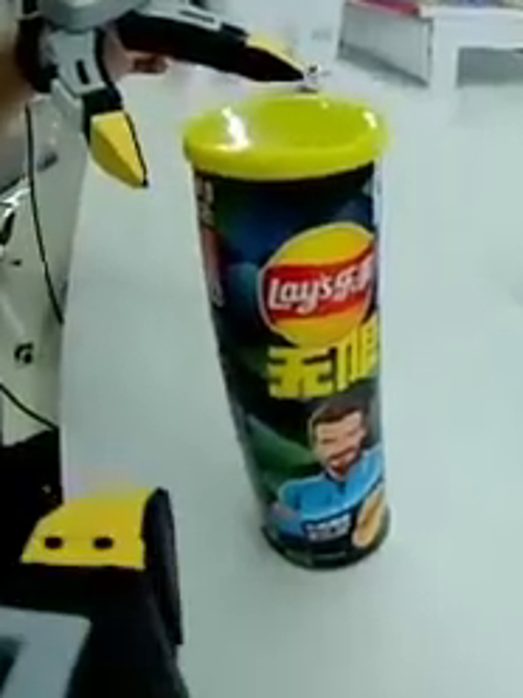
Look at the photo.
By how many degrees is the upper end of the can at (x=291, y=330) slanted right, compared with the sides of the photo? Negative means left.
-7
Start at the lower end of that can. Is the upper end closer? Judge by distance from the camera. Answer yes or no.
Yes
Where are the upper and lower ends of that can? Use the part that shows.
(x=276, y=89) and (x=334, y=567)
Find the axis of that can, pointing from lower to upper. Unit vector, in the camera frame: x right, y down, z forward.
[-0.12, -0.81, -0.57]
